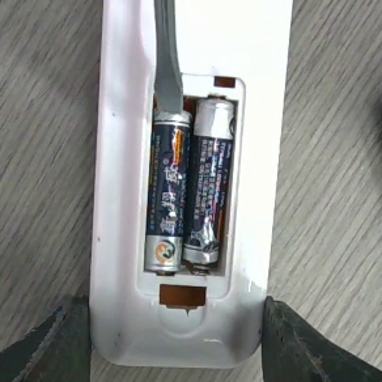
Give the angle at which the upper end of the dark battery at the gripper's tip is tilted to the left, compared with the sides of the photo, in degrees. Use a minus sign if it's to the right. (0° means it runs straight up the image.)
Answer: -4
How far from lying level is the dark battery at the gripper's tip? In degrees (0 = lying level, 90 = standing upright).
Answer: 0 degrees
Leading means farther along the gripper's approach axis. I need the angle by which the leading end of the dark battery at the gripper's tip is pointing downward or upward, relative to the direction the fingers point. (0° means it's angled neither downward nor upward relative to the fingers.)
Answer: 48 degrees up
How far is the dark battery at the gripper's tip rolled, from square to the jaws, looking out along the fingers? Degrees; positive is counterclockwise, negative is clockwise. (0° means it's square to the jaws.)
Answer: -5
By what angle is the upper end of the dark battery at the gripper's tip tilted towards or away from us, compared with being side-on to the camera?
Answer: 2 degrees towards
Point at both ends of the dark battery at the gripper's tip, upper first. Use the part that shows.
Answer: (172, 110) and (162, 273)
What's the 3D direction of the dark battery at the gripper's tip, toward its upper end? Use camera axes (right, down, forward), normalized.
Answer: x=0.07, y=-1.00, z=-0.03
